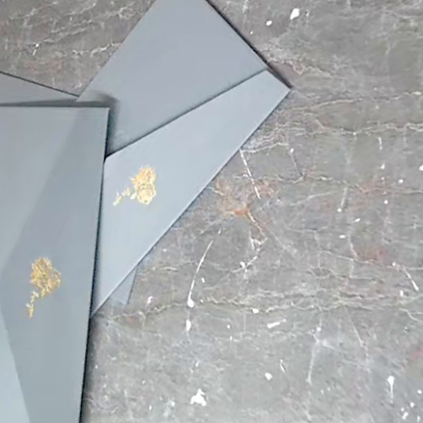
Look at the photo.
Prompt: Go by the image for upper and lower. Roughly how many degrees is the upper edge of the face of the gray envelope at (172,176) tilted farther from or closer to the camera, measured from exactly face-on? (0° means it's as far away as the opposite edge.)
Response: 3° farther

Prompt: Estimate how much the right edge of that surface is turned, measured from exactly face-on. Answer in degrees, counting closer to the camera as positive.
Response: 27

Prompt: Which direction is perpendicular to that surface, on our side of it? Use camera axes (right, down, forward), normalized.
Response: x=-0.40, y=0.00, z=-0.92

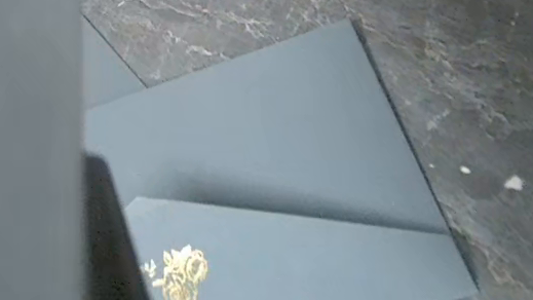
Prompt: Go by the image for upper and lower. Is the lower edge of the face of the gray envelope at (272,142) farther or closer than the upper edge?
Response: closer

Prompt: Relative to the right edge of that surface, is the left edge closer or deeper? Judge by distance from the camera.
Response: deeper

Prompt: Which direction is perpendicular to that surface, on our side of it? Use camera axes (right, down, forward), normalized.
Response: x=-0.20, y=-0.41, z=-0.89

